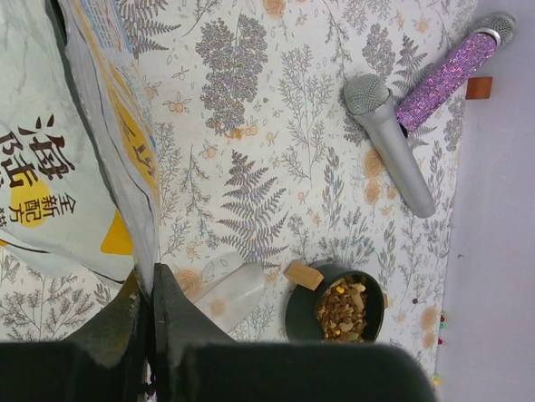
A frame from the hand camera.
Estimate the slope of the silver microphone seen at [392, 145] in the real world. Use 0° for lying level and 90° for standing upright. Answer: 5°
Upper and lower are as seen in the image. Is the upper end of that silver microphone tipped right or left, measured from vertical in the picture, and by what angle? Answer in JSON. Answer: {"direction": "left", "degrees": 26}
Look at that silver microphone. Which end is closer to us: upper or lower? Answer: upper
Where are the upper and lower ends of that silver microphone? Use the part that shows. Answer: [358, 75] and [427, 217]
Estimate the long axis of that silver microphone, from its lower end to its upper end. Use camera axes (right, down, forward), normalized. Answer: x=-0.48, y=-0.65, z=-0.58
